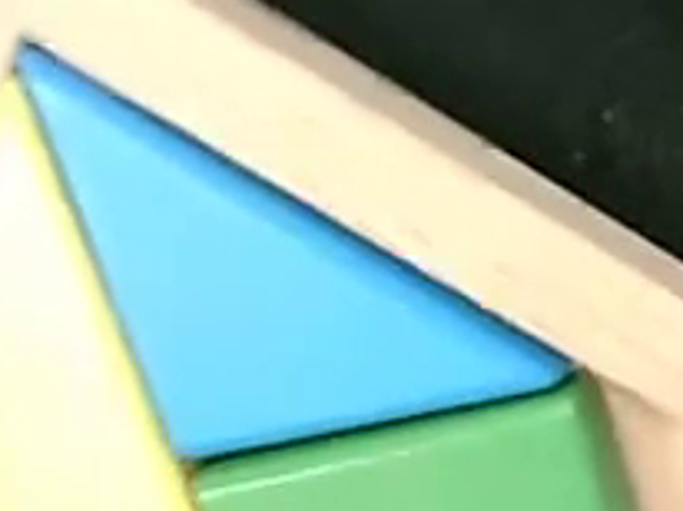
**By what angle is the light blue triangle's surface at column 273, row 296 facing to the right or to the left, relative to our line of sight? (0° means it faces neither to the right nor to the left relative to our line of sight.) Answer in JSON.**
{"direction": "left", "degrees": 22}

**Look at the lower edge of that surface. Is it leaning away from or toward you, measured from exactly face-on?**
Away.

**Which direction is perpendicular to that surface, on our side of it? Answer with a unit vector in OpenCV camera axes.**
(-0.33, 0.24, -0.91)

